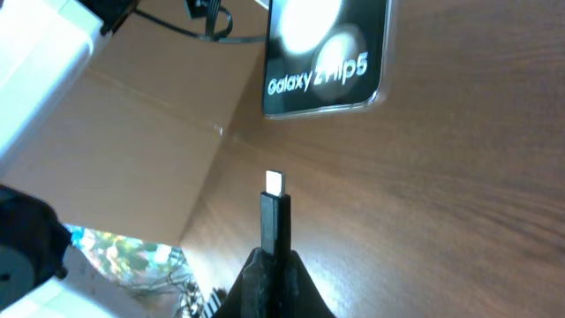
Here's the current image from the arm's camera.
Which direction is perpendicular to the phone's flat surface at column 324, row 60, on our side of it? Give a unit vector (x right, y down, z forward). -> x=-0.74, y=-0.08, z=-0.67
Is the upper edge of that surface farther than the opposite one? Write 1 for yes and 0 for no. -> 1
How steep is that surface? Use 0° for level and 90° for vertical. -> 17 deg
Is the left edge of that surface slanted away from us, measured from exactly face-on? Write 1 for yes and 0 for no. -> 1
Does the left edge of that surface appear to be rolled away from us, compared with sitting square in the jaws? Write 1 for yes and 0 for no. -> 1
